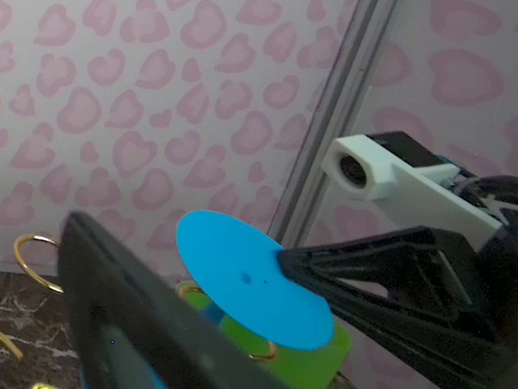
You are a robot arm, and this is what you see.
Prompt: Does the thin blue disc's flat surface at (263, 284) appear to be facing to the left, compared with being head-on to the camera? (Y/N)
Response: N

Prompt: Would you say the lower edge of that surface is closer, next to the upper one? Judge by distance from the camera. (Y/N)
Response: Y

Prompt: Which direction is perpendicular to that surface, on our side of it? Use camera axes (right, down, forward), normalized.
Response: x=0.47, y=-0.67, z=-0.57

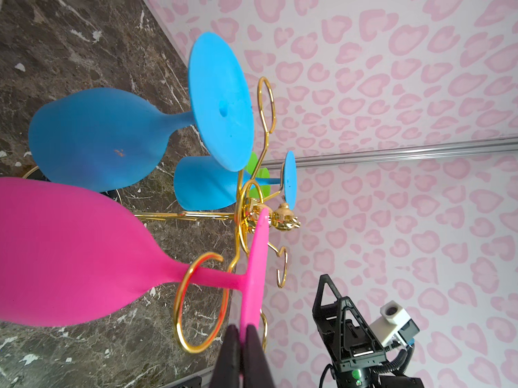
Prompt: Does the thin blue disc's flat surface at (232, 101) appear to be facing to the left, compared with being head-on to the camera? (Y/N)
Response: N

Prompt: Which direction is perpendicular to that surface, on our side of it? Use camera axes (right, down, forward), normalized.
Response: x=0.91, y=-0.03, z=-0.42

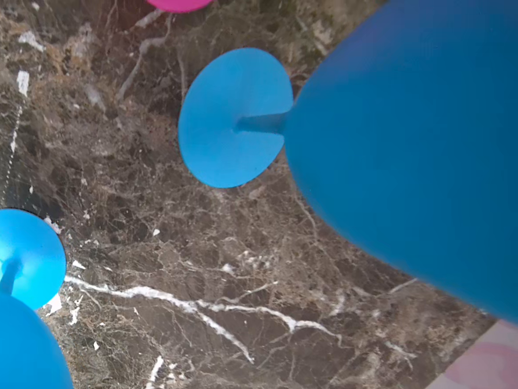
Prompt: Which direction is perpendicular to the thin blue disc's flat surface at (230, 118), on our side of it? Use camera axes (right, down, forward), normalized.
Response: x=0.54, y=0.22, z=-0.81

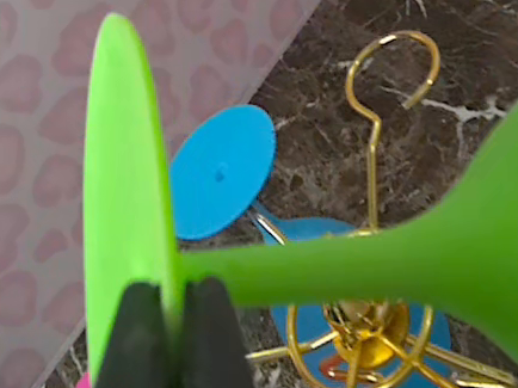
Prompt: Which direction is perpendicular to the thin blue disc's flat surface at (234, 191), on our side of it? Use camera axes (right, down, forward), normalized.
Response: x=-0.58, y=-0.54, z=-0.61

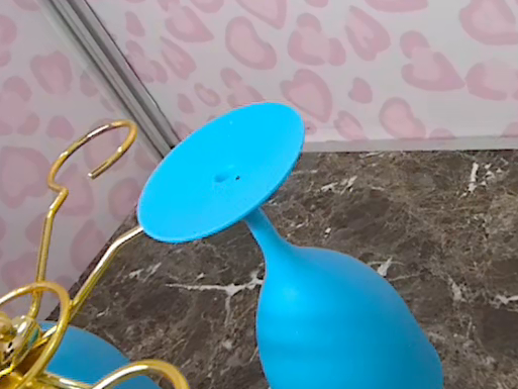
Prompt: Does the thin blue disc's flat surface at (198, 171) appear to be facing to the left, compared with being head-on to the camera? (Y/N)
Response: Y

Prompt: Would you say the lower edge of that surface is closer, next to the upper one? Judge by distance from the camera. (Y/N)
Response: Y

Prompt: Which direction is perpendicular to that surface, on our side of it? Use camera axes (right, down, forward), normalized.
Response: x=-0.47, y=-0.69, z=-0.55

